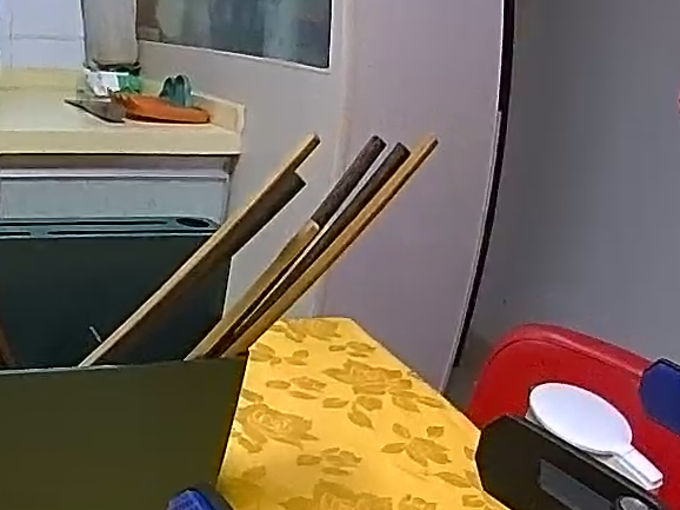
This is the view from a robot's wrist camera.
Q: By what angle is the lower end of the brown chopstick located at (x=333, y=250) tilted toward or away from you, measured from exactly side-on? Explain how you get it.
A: Ends: lower (x=224, y=358); upper (x=434, y=136)
Axis, upper to lower (right, down, forward): (-0.72, 0.69, 0.00)
Result: 0°.
